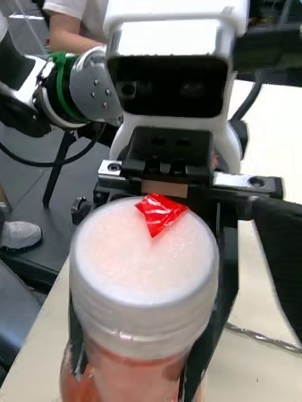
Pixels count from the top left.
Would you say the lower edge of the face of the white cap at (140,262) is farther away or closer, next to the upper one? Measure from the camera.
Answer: Closer
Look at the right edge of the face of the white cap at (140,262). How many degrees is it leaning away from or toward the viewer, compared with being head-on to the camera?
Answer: Away by 5°
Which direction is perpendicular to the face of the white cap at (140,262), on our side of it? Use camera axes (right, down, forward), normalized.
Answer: x=0.08, y=-0.73, z=-0.68
